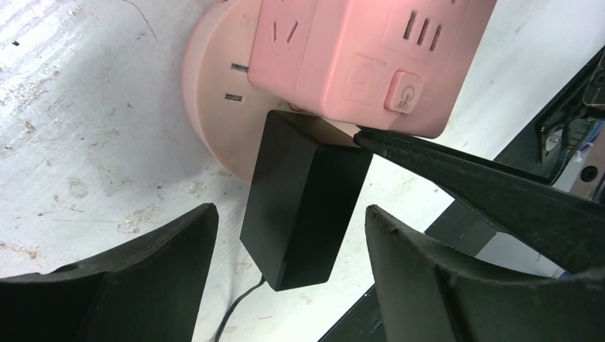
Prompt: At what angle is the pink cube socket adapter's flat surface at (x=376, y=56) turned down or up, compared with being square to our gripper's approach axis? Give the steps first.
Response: Normal (right, down, forward): x=0.46, y=0.39, z=-0.80
Fingers: x=0.01, y=-0.77, z=0.64
Result: 24 degrees up

